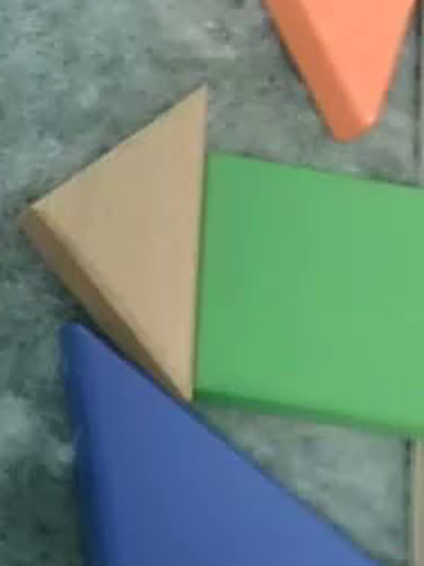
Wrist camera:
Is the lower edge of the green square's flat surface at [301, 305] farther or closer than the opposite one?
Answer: closer
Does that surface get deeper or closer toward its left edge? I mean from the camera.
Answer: closer
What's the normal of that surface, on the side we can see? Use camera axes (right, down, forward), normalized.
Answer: x=0.42, y=-0.24, z=-0.87
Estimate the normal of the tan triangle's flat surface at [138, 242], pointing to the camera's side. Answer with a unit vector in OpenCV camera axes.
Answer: x=0.43, y=-0.25, z=-0.87
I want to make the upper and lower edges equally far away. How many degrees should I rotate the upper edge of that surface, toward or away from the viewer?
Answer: turn it 18° toward the viewer
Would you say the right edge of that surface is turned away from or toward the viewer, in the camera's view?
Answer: away
